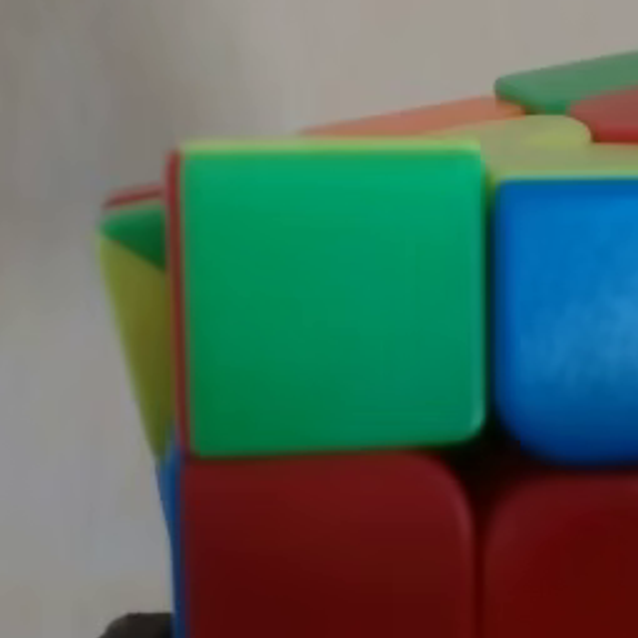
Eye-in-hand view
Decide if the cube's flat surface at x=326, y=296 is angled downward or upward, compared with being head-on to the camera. downward
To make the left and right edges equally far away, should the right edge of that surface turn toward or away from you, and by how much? turn it toward me by 2°
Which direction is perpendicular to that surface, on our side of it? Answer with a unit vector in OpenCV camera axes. x=0.03, y=0.22, z=-0.97
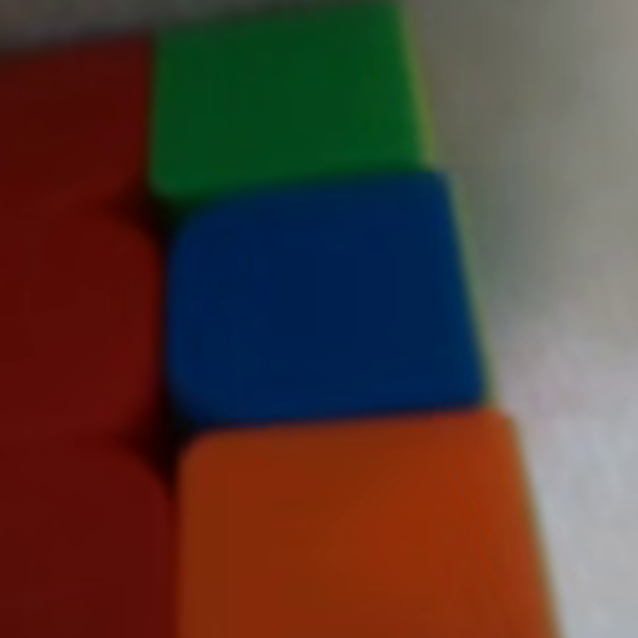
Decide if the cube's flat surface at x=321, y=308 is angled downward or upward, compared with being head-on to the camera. upward
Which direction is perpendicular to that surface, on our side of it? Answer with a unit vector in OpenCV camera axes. x=-0.07, y=-0.66, z=-0.75
